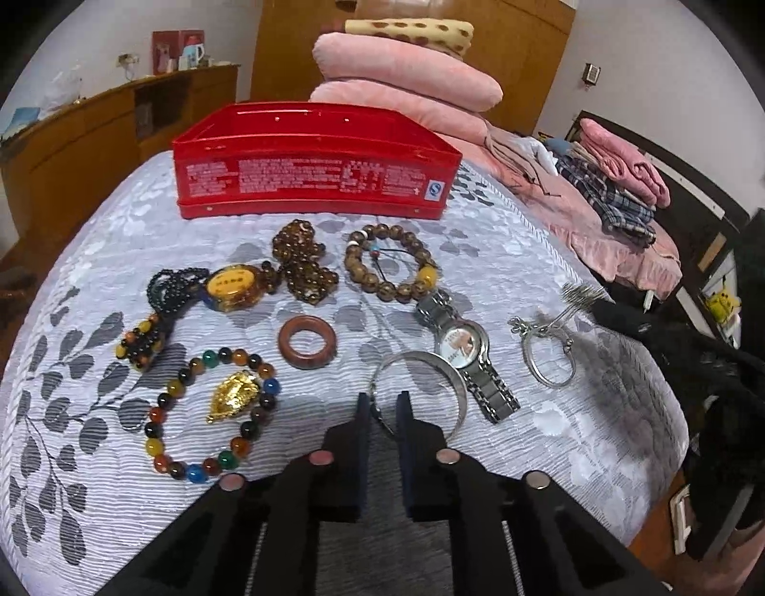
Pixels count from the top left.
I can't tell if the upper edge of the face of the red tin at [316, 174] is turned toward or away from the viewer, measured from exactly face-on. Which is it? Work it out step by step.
Normal (right, down, forward): [0.24, 0.69, -0.68]
Result: toward
